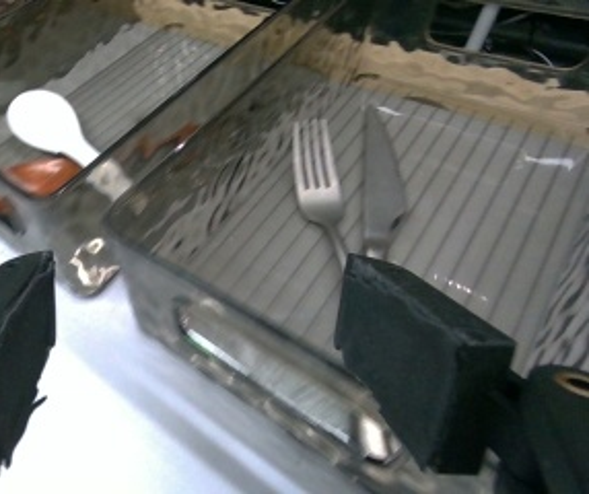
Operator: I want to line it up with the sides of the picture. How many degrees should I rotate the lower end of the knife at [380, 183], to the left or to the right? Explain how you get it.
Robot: Ends: lower [383, 258]; upper [377, 106]
Result: Turn it to the left by 2 deg
